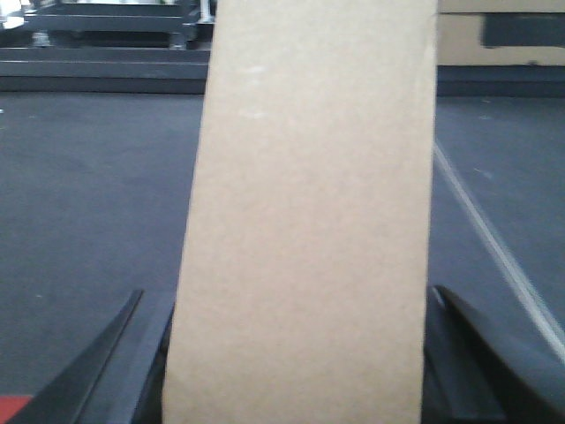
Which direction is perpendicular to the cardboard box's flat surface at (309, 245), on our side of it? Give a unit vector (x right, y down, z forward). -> x=-0.04, y=-0.10, z=-0.99
